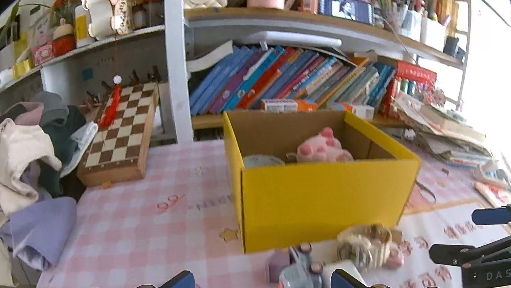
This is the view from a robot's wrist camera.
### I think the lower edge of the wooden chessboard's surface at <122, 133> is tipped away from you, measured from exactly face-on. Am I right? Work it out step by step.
Normal (right, down, forward): x=0.07, y=-0.66, z=-0.75
Result: nope

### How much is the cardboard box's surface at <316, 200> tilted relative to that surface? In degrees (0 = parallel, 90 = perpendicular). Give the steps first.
Normal (right, down, forward): x=0.19, y=0.40, z=-0.90
Other normal: x=0.07, y=-0.66, z=-0.75
Result: 65 degrees

